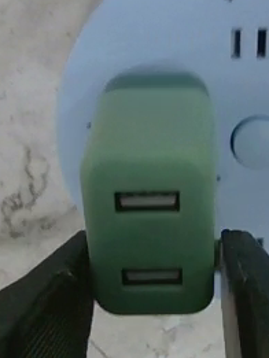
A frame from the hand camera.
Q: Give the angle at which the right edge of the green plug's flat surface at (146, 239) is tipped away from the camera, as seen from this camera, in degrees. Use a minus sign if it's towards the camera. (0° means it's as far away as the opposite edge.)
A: -4
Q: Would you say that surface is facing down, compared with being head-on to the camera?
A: yep
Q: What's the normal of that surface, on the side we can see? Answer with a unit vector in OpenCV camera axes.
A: (-0.08, 0.45, -0.89)
